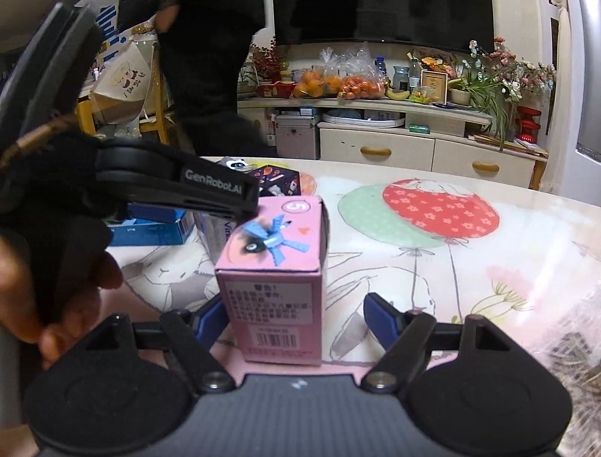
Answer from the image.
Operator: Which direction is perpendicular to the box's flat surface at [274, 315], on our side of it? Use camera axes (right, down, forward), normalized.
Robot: x=-0.09, y=0.48, z=-0.87
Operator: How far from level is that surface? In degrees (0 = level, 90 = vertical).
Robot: 87°.
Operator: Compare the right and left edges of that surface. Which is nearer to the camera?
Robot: Right.
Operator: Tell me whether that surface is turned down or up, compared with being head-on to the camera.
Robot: Down.
